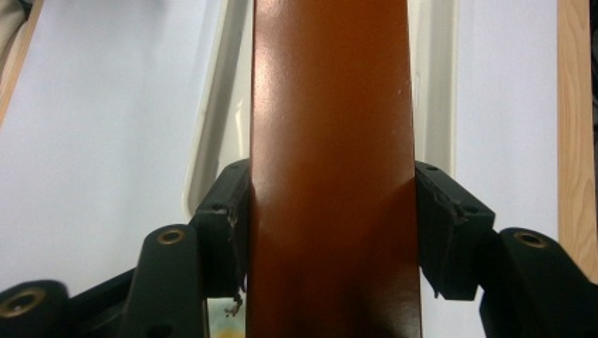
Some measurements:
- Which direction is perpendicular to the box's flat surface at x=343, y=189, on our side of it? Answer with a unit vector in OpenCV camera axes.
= [0.02, -0.12, -0.99]
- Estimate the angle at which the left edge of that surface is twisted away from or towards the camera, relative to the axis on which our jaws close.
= Towards the camera by 1°
